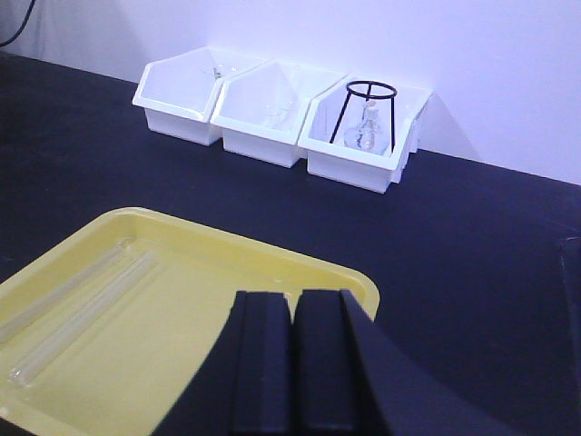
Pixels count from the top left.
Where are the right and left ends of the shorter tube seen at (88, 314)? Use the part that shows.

(153, 254) and (13, 383)

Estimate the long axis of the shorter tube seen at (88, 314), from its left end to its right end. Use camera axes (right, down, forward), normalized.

(0.35, -0.49, 0.80)

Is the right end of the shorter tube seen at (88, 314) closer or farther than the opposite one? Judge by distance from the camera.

Farther.

